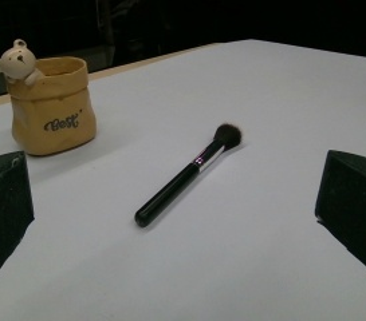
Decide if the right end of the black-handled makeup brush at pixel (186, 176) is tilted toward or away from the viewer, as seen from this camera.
Away

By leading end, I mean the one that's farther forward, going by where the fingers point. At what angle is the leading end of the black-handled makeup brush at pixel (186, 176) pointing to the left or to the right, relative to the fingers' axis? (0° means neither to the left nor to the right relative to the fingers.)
Right by 39 deg

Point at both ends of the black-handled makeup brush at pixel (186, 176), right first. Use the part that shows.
(237, 127) and (136, 223)

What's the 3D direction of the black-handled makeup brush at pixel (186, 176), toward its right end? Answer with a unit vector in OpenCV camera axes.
(0.54, -0.47, 0.70)

